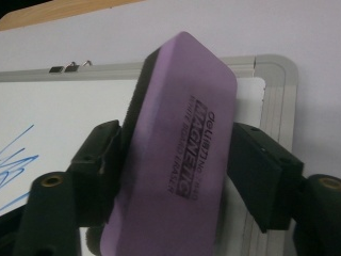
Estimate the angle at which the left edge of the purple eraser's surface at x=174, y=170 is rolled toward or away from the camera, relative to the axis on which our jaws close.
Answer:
27 deg toward
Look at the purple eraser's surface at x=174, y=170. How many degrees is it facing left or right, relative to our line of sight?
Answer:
33 deg right
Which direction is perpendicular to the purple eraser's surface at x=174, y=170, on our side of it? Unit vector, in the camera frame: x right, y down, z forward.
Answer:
x=0.54, y=-0.17, z=-0.83
